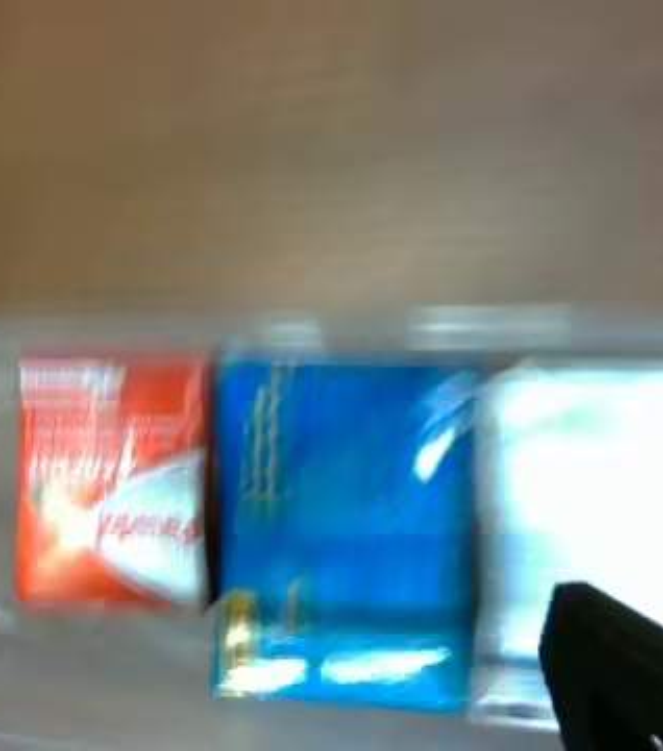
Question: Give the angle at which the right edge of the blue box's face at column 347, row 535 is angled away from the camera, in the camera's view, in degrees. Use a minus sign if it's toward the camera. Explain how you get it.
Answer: Normal (right, down, forward): x=-0.08, y=-0.05, z=-1.00
Result: -4

